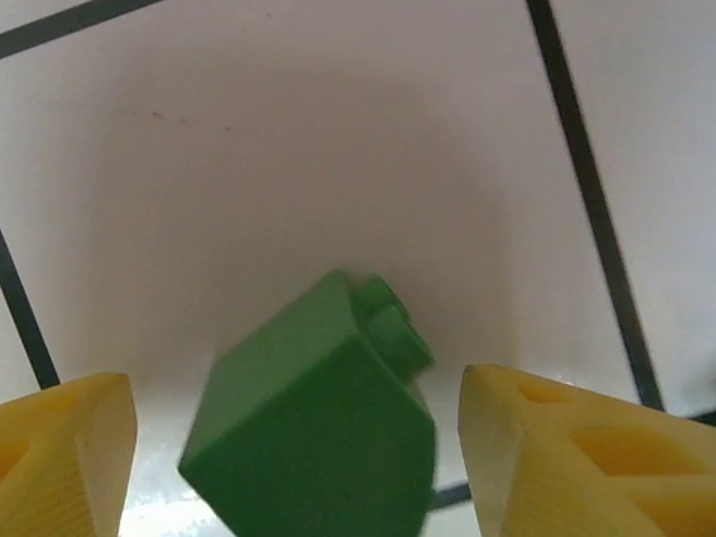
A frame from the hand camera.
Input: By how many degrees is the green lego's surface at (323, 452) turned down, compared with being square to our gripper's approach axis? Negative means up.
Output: -23
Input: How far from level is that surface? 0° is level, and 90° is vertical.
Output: 5 degrees
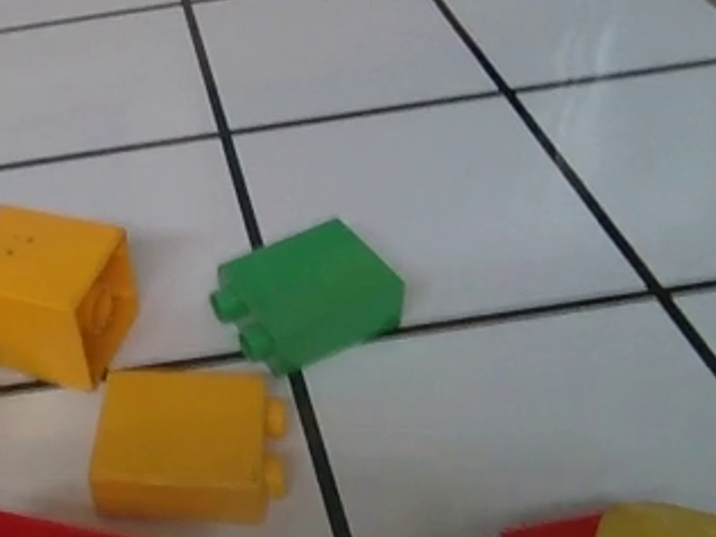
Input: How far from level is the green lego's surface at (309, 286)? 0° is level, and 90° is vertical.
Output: 1 degree
